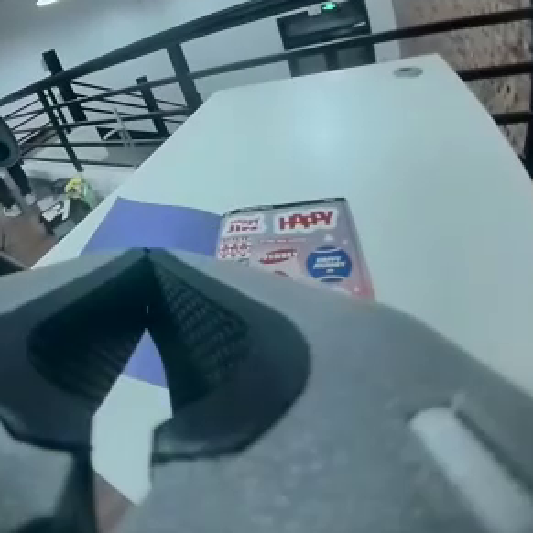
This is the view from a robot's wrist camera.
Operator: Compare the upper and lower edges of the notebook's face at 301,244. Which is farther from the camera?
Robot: The upper edge
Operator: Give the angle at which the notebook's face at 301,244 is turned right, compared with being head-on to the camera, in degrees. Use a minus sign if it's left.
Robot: -6
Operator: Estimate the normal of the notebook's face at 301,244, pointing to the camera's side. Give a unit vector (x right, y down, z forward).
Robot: [-0.14, -0.59, -0.80]
